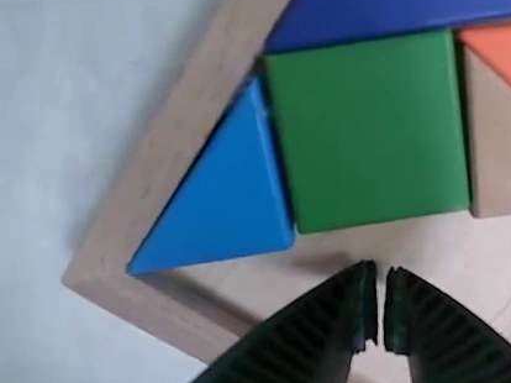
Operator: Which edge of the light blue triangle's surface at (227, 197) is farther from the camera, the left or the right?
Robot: The left edge.
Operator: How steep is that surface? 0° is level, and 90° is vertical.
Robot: 4 degrees.
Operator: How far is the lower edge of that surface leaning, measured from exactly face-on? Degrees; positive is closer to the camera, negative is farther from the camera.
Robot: -14
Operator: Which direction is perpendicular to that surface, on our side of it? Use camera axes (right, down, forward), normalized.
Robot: x=-0.23, y=0.22, z=-0.95
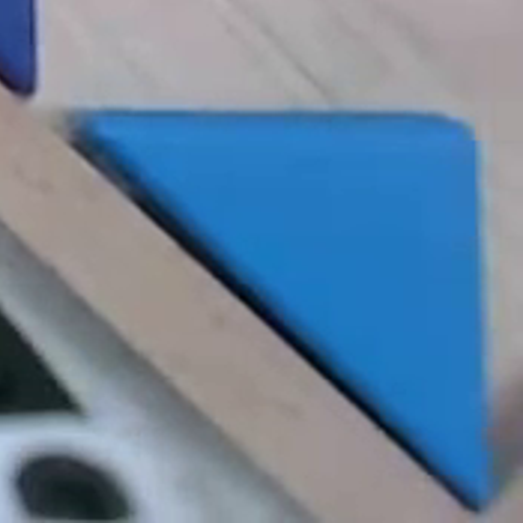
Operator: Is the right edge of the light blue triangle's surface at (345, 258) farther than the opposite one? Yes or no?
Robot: Yes.
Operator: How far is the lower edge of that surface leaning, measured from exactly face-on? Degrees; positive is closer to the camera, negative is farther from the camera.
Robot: -13
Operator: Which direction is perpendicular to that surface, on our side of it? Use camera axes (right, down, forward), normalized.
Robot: x=0.34, y=0.22, z=-0.91
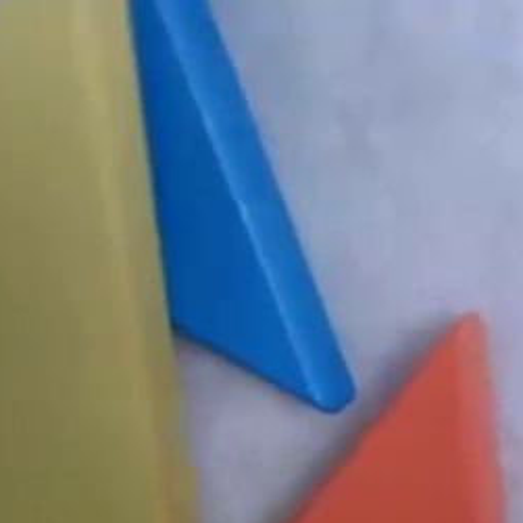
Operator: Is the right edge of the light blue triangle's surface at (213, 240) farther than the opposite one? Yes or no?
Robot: No.
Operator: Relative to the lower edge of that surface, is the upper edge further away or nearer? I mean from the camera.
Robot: Nearer.
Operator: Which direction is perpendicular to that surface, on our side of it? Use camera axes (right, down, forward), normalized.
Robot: x=-0.45, y=0.17, z=-0.88
